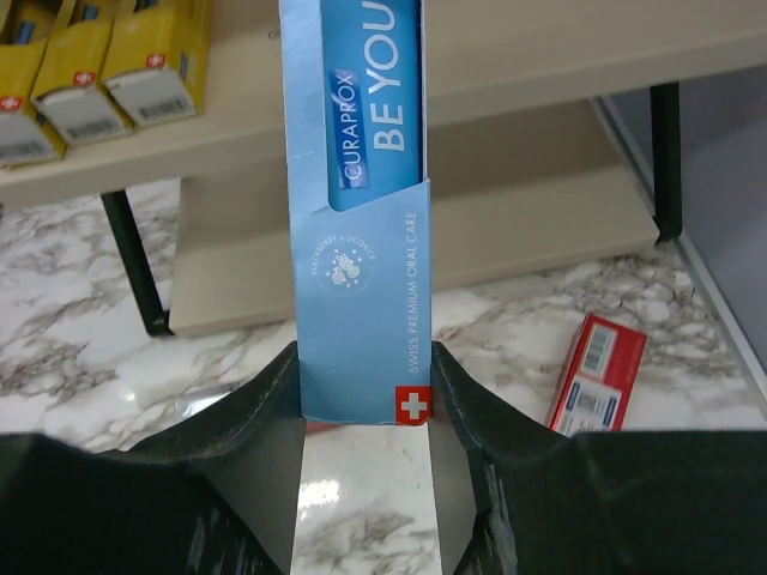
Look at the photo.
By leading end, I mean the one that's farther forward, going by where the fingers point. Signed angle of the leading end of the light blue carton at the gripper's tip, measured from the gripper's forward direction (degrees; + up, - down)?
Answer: 46
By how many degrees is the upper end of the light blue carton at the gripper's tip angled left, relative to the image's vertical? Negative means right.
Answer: 3
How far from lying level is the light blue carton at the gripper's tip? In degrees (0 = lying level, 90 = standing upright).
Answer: 33°
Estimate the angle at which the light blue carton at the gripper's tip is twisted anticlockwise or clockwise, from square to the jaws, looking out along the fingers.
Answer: anticlockwise by 3°
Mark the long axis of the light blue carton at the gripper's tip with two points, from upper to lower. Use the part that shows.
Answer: (346, 0) and (369, 424)
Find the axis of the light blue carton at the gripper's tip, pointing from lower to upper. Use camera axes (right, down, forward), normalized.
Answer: (-0.05, -0.99, -0.09)
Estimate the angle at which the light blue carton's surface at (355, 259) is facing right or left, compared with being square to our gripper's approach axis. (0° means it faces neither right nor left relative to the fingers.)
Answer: right by 3°
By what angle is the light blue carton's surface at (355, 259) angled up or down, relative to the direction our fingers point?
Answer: up by 43°
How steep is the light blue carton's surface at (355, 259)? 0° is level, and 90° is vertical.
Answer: 35°
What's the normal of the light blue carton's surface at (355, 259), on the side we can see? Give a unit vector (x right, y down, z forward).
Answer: (0.04, 0.12, -0.99)
